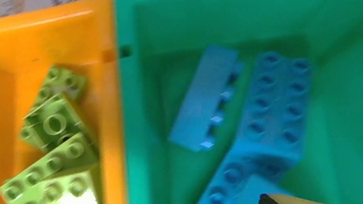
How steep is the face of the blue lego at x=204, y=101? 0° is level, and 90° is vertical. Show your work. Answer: Normal (right, down, forward): [-0.06, -0.16, -0.98]
Up: [-0.08, -0.18, -0.98]
Result: 1 deg
